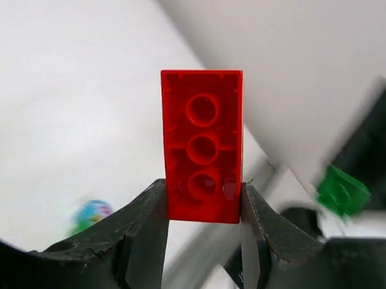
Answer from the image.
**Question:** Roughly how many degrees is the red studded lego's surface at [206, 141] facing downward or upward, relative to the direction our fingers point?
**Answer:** 36° up.

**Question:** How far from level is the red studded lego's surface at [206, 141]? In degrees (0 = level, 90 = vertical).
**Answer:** 65°.

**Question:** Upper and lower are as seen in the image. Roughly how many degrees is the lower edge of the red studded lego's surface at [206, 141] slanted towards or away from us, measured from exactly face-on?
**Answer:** 12° away.

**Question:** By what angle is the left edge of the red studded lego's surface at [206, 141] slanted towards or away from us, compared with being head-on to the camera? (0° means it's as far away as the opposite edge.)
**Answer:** 7° away.

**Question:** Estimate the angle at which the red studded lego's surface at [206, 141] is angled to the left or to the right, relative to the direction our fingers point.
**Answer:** 6° left.

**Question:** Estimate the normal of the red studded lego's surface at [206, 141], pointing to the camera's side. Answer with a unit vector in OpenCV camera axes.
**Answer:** [-0.16, 0.22, -0.96]

